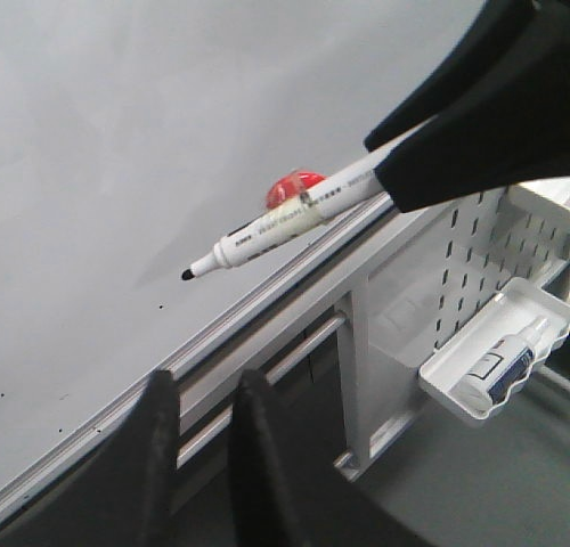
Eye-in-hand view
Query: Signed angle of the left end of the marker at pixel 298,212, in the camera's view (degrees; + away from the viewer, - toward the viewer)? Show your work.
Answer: Ends: left 184,282; right 424,136
Axis, right to left (right, down, forward): [-0.82, 0.47, 0.32]
Result: 15
